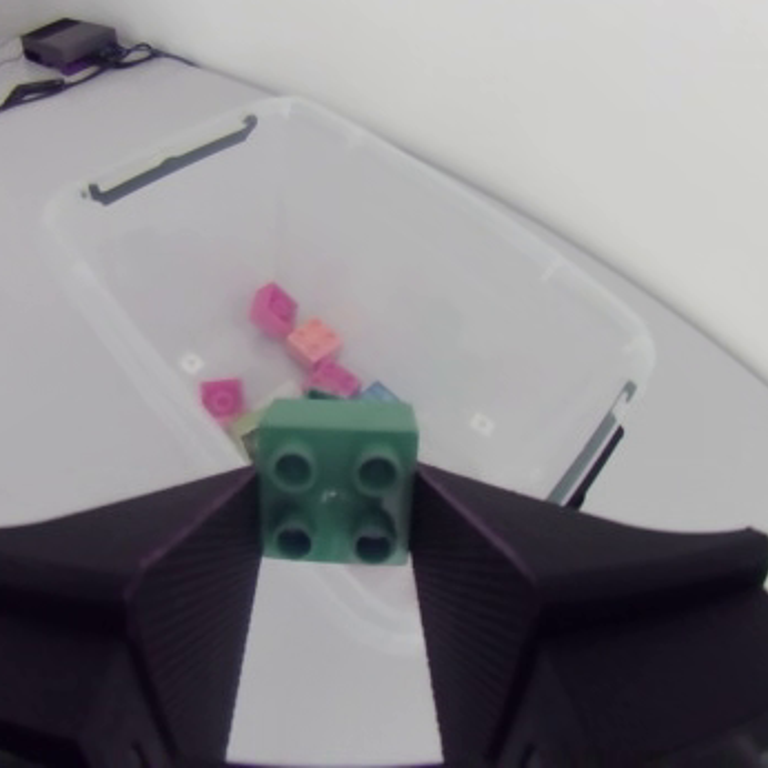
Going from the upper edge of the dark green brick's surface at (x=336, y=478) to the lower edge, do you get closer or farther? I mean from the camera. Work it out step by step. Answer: Normal (right, down, forward): [0.04, 0.17, -0.98]
Result: farther
